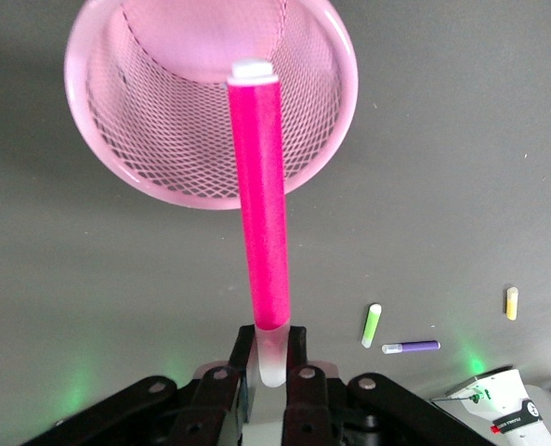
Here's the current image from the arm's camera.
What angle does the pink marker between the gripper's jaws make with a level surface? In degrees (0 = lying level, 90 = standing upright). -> 16 degrees
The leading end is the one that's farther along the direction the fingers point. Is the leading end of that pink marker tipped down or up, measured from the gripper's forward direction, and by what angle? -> down by 61 degrees
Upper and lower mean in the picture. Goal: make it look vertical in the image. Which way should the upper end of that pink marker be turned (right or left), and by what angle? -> turn it right by 5 degrees
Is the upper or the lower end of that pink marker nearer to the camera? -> upper
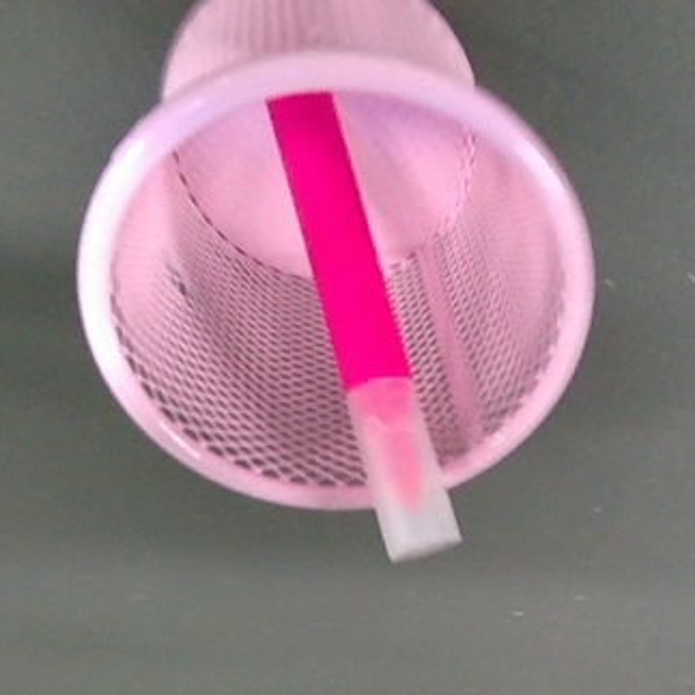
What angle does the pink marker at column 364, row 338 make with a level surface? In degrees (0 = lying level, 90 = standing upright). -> 58 degrees
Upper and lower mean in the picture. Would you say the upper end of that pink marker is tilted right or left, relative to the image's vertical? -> left
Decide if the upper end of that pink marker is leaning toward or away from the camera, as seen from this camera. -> away
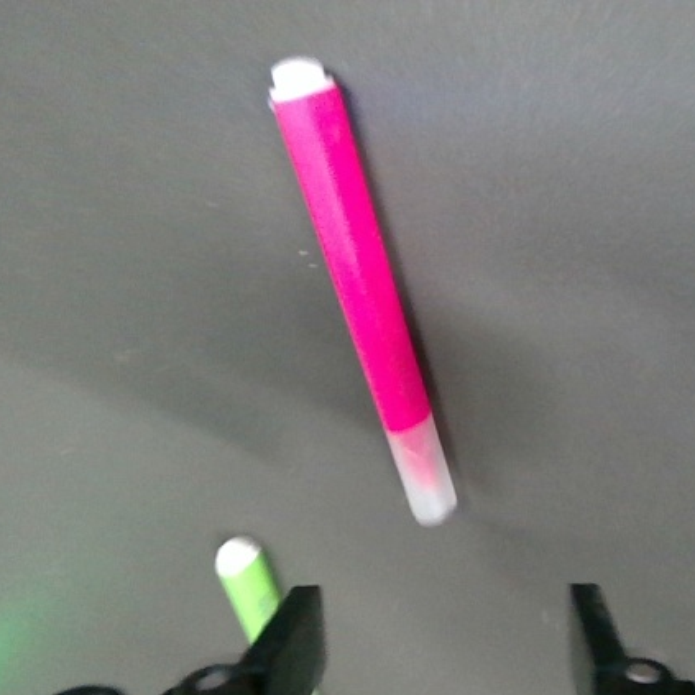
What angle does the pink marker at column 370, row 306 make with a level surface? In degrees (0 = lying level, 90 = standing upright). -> 1 degree
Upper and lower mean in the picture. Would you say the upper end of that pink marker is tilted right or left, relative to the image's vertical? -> left
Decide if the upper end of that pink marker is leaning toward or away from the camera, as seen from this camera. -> toward
